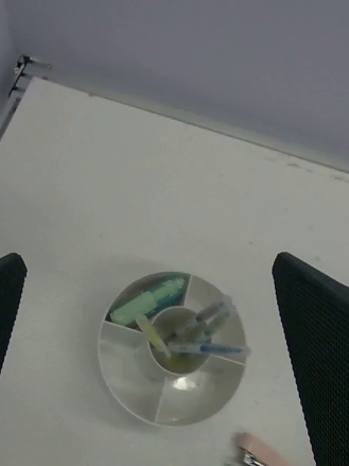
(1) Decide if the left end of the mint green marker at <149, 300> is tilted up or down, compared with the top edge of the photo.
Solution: down
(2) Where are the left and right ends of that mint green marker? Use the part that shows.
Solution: <111, 321> and <186, 280>
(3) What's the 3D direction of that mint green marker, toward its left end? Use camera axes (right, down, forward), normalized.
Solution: x=-0.87, y=0.46, z=-0.17
